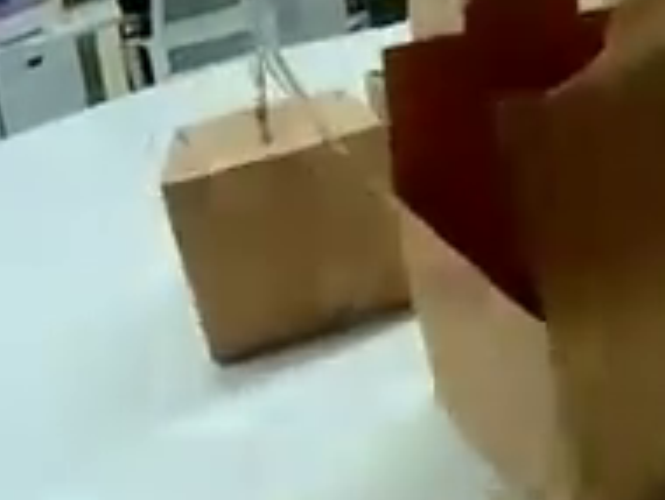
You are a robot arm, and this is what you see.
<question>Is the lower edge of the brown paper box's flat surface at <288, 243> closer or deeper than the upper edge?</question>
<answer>Deeper.</answer>
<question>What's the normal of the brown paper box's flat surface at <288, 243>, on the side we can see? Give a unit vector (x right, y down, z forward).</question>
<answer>[0.19, 0.37, -0.91]</answer>
